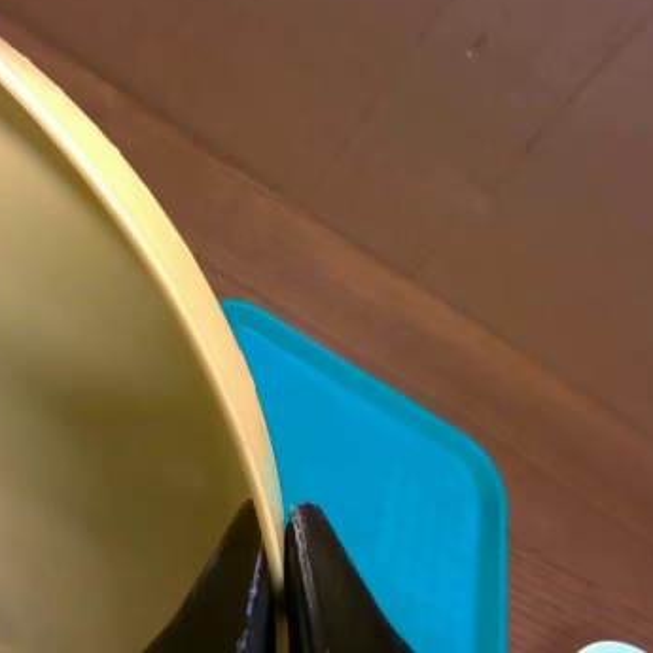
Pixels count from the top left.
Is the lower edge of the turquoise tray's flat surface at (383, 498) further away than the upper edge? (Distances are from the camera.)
No.
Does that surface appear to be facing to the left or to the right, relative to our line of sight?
Right.
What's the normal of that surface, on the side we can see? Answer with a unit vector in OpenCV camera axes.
[0.50, -0.59, -0.63]
